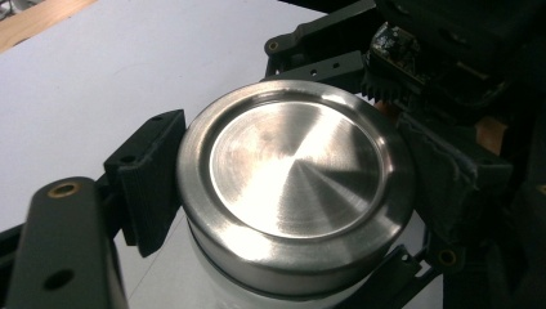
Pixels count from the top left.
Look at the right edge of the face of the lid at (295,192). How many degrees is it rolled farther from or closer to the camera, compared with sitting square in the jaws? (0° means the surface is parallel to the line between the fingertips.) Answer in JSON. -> {"direction": "farther", "degrees": 1}
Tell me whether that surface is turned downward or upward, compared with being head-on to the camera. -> Up.
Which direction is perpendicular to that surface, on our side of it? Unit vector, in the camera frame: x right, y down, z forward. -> [0.01, -0.54, -0.84]
